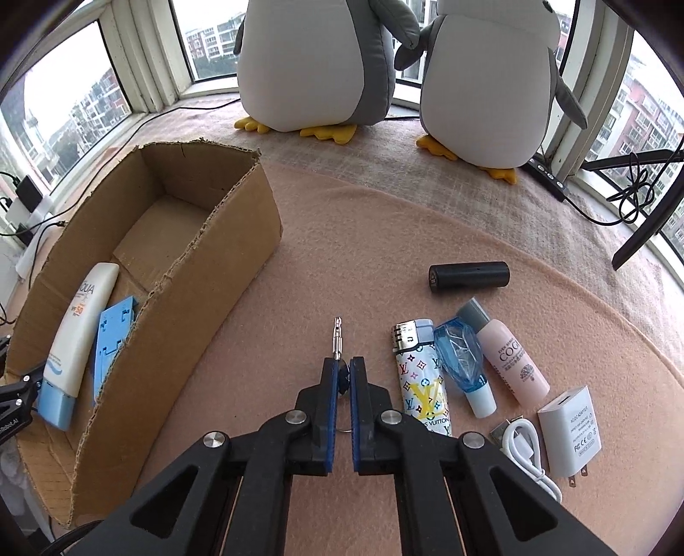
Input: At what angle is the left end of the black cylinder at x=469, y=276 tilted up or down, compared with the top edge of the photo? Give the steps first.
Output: Ends: left x=428, y=280; right x=510, y=273
Result: 5 deg down
